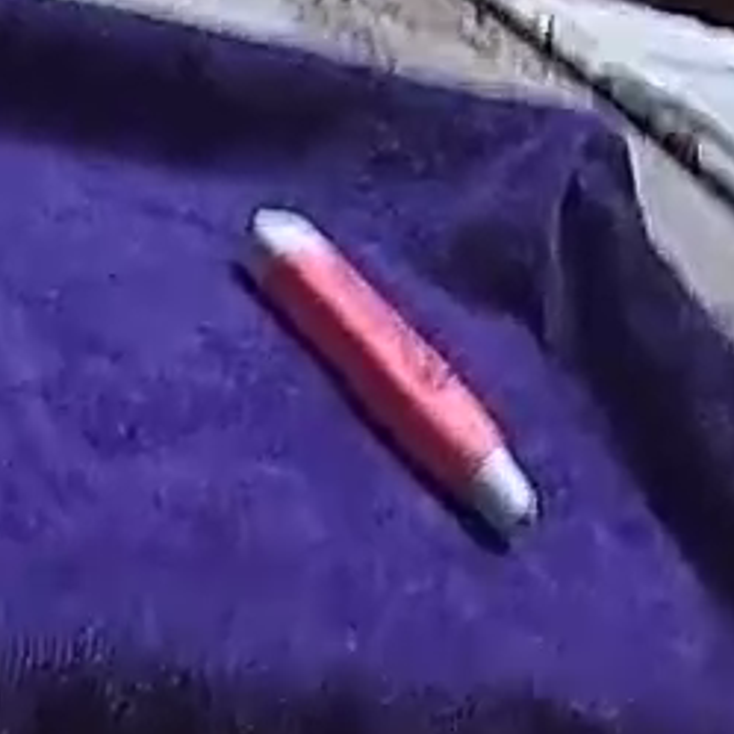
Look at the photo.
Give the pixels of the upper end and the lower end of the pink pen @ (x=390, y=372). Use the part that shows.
(x=247, y=221) and (x=527, y=528)
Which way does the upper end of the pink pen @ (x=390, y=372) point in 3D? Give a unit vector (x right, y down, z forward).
[-0.56, -0.60, 0.57]
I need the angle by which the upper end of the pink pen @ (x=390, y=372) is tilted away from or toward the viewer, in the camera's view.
Away by 35°
